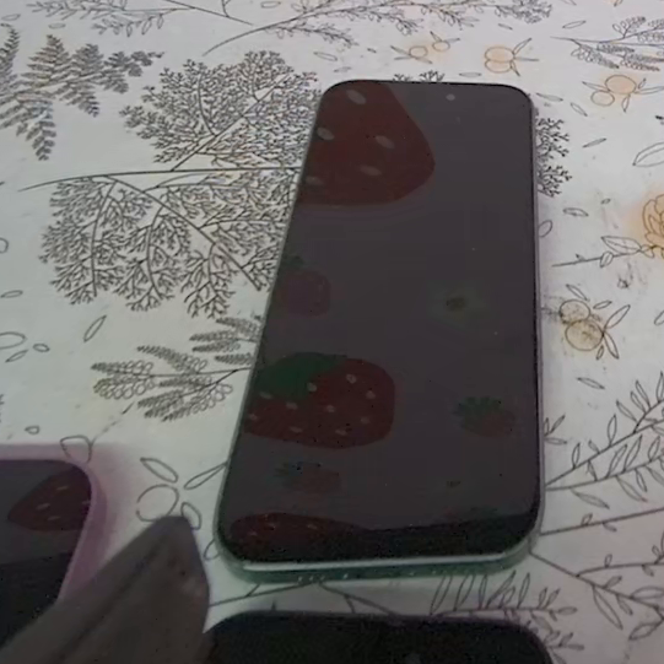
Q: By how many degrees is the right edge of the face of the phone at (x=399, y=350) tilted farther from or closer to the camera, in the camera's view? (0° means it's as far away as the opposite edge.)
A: 3 deg closer
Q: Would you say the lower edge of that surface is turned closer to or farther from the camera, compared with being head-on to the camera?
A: Closer
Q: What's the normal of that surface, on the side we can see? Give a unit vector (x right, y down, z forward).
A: (-0.10, -0.57, -0.82)
